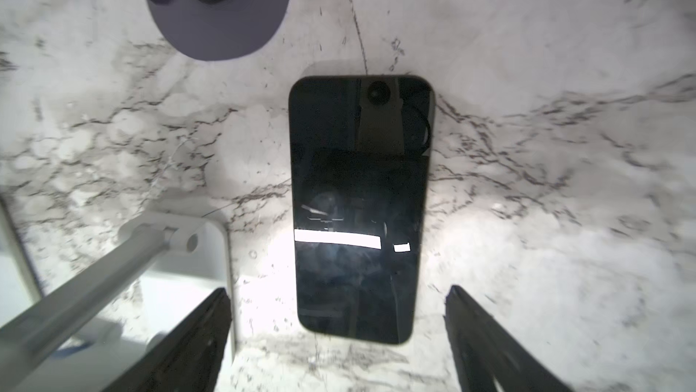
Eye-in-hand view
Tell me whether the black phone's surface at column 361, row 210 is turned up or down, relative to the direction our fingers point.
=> up
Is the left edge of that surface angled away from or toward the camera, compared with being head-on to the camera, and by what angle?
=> 4° away
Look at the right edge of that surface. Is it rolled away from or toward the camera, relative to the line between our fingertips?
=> toward
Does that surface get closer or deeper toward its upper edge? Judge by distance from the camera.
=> closer
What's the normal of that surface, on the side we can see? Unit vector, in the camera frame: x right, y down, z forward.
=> (-0.12, 0.37, -0.92)
